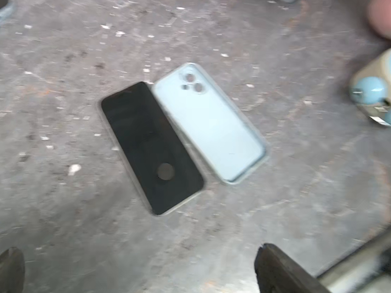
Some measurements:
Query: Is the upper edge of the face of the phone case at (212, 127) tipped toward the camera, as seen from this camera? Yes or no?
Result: no
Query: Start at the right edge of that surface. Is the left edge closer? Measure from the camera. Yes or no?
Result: yes
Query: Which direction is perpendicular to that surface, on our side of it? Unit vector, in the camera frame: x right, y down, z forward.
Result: (0.27, -0.37, -0.89)
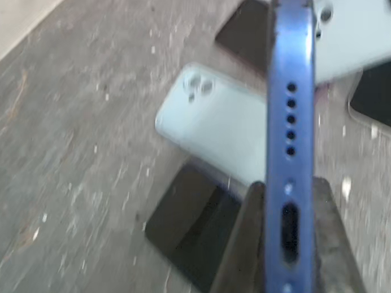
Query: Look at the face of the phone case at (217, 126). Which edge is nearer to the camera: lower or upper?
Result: lower
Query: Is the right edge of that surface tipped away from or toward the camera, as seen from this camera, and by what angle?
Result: toward by 28°
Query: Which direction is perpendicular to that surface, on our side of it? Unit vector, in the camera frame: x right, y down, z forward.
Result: (-0.48, -0.30, -0.83)
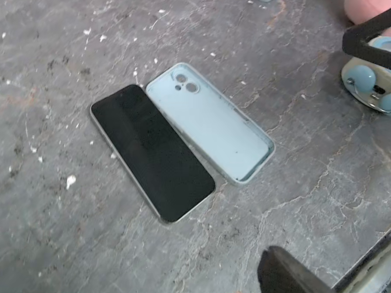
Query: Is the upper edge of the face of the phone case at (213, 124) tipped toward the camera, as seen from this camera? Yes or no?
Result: no
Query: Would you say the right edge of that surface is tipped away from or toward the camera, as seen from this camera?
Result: away
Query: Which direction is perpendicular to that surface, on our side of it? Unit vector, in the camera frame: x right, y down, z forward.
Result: (0.31, -0.48, -0.82)
